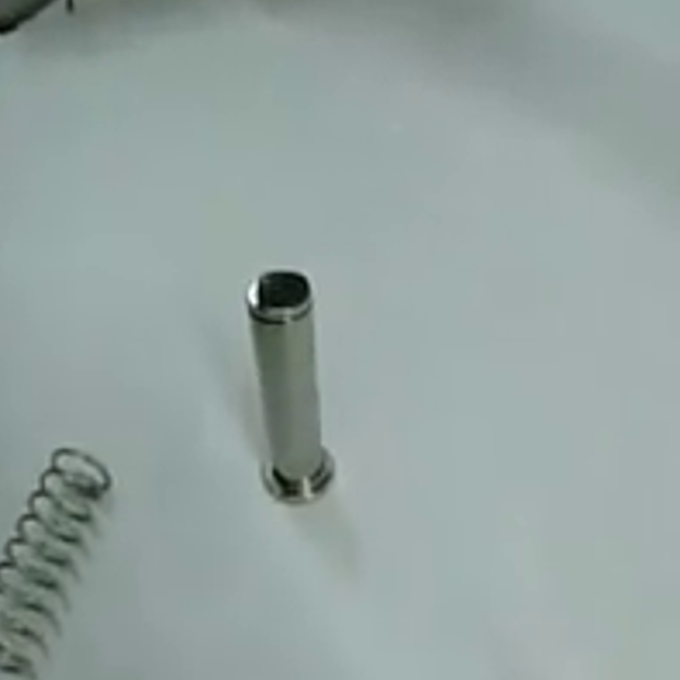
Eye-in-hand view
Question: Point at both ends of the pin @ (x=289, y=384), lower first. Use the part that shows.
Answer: (x=302, y=499) and (x=277, y=270)

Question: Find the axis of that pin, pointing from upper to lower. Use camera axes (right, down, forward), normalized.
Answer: x=0.02, y=0.70, z=0.71

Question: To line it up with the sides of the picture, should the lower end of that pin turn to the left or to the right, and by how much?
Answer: Turn it left by 6°

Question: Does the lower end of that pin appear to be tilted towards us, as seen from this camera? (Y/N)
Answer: N

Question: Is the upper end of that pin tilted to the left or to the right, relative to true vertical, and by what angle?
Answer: 0°

